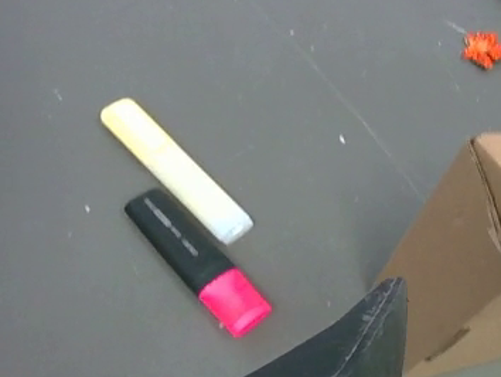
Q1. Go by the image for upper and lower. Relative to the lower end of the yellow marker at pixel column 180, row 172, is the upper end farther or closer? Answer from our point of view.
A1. Farther

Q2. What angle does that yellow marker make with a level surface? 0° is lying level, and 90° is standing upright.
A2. 3°

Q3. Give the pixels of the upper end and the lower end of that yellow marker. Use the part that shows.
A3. column 111, row 103 and column 242, row 235

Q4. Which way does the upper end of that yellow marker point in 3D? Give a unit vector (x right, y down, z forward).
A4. [-0.65, -0.69, 0.32]

